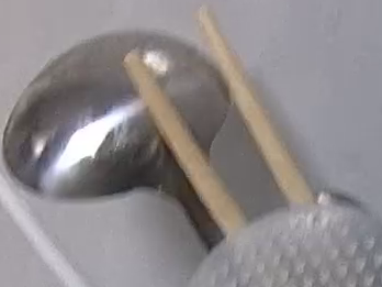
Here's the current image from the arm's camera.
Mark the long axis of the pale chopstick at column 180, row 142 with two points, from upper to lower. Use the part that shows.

column 129, row 52 and column 236, row 231

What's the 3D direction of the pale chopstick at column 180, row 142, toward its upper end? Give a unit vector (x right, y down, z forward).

(-0.55, -0.83, 0.12)

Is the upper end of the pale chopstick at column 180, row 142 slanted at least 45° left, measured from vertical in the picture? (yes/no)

no

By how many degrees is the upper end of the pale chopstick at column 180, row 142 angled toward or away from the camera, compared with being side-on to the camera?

away by 7°

